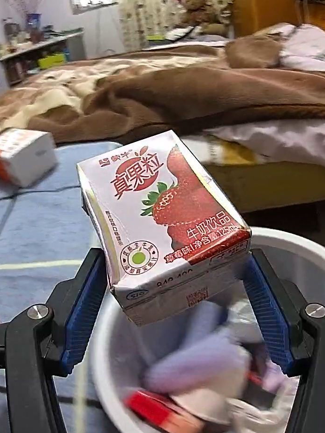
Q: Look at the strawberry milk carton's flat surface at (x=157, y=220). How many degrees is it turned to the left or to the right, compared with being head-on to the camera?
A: 12° left
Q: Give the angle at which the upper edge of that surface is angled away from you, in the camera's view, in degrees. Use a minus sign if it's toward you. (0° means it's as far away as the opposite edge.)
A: 34
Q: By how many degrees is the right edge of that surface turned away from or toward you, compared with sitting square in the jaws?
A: 8° toward
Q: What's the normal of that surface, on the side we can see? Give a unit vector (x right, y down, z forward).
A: (-0.16, -0.56, -0.81)
